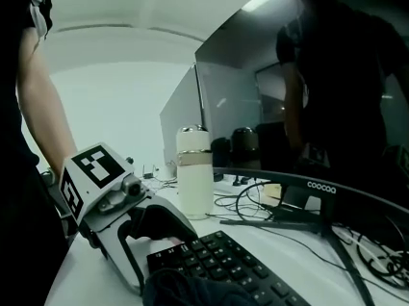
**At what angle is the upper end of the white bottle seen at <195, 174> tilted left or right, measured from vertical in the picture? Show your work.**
Ends: upper <193, 125>; lower <195, 219>
Result: 1° left

